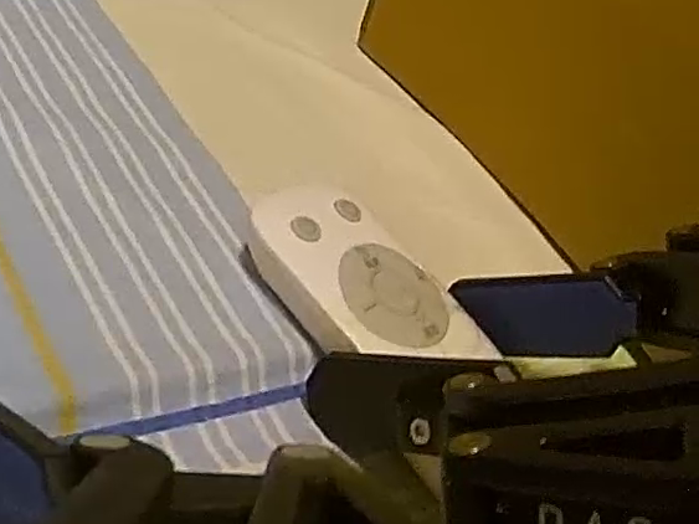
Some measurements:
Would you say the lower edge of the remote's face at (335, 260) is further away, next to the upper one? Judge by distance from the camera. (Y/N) N
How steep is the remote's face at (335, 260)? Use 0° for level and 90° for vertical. 8°
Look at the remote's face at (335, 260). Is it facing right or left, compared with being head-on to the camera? right
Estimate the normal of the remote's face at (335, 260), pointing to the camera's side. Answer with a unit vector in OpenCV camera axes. [0.30, -0.75, -0.59]
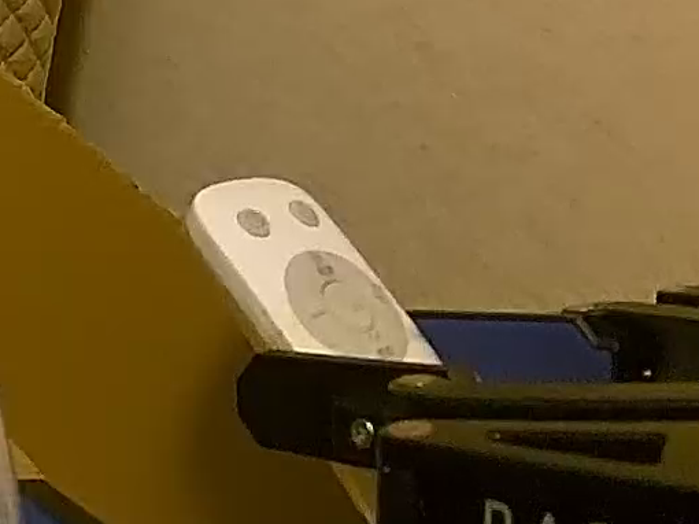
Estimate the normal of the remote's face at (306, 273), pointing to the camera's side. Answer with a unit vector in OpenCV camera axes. [0.47, -0.67, -0.58]
